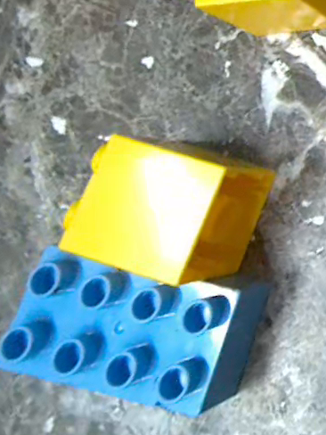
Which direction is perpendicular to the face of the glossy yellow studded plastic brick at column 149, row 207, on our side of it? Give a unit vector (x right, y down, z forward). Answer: [-0.54, -0.02, -0.84]
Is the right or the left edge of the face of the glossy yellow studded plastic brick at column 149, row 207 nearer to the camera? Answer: the right edge
